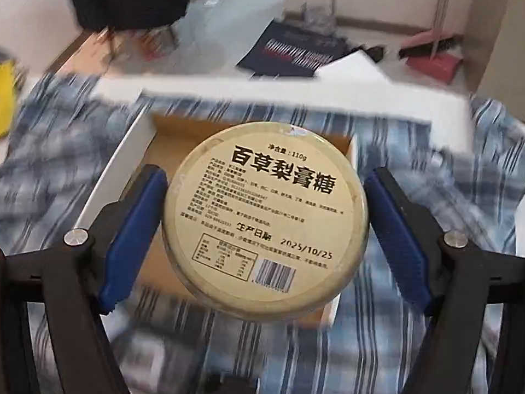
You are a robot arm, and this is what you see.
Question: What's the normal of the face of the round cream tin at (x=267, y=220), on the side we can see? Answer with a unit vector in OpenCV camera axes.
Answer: x=0.02, y=-0.30, z=-0.95

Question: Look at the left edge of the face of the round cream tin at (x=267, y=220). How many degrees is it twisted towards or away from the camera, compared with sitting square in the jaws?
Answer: towards by 1 degree

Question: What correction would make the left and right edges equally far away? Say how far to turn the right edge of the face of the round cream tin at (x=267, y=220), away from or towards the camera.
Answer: turn it towards the camera by 2 degrees

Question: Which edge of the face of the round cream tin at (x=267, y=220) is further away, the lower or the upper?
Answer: upper

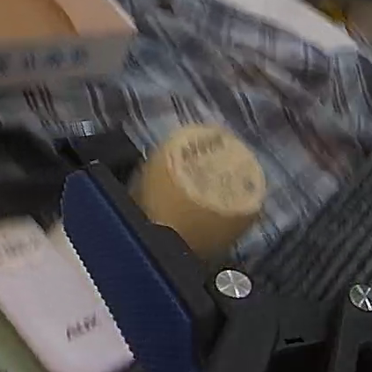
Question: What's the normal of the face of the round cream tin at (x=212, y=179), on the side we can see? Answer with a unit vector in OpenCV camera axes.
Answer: x=0.44, y=-0.63, z=-0.64

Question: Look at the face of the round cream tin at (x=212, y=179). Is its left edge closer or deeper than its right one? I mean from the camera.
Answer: closer

